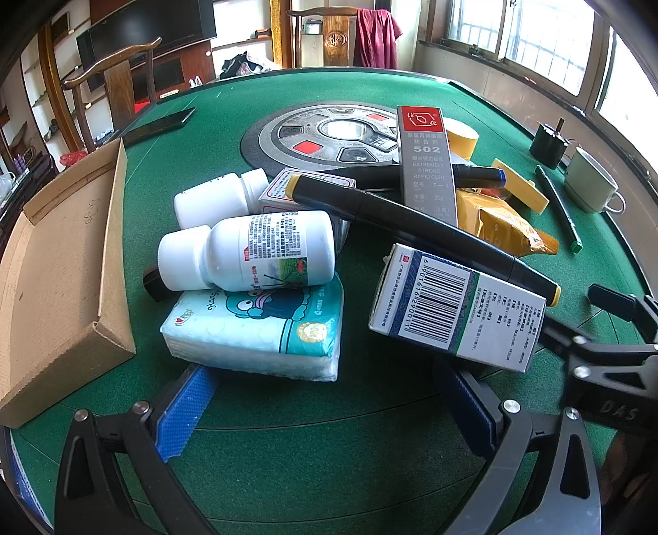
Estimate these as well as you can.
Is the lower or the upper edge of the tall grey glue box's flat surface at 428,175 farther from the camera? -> The upper edge
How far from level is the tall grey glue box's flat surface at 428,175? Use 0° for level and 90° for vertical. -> 30°
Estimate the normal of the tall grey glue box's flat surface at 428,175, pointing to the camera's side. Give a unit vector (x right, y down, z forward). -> x=-0.26, y=-0.15, z=-0.95
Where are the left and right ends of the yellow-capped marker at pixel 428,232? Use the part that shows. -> 288,184 and 559,297
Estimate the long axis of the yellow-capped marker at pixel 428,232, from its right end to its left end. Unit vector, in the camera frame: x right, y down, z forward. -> x=-0.92, y=-0.35, z=0.15
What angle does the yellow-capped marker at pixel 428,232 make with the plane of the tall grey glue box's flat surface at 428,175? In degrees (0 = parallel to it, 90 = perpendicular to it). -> 8°
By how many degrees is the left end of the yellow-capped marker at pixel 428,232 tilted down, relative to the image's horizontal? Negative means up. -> -23
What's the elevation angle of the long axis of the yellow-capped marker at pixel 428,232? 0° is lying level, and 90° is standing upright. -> 4°
